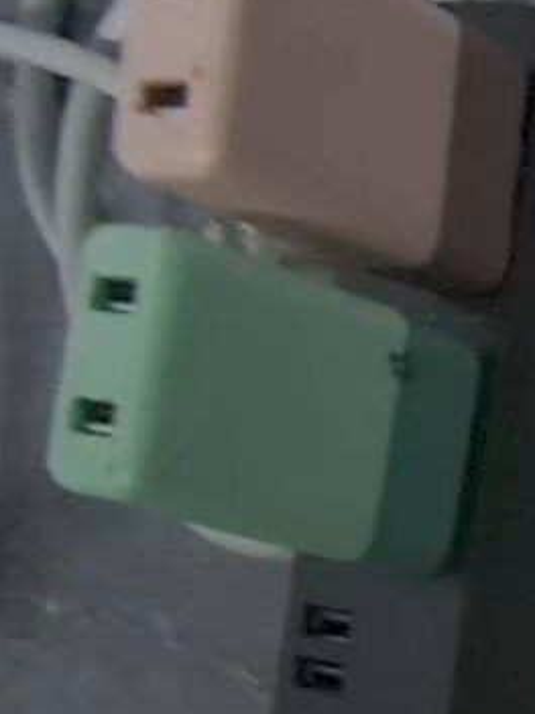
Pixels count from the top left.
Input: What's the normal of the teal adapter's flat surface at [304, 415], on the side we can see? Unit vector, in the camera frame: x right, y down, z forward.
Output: [0.44, 0.01, -0.90]
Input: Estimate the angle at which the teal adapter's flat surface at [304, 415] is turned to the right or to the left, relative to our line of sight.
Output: 27° to the right
